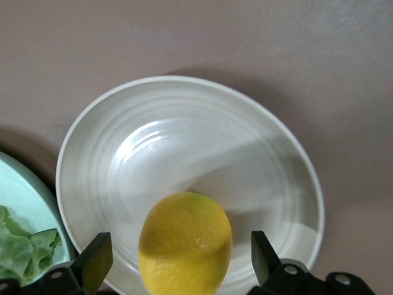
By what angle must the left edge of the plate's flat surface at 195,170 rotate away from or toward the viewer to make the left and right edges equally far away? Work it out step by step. Normal (right, down, forward): x=-0.22, y=0.25, z=-0.94
Result: Turn it toward the viewer by 14°.
